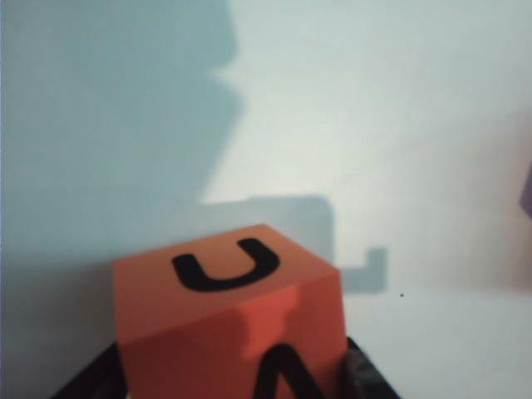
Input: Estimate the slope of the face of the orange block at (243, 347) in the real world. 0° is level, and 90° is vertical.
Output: 17 degrees.
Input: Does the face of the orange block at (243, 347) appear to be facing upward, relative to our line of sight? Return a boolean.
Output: False
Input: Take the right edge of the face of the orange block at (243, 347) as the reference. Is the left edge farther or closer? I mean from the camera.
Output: Closer.
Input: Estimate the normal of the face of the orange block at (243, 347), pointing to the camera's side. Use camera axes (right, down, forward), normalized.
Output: [0.31, 0.08, -0.95]
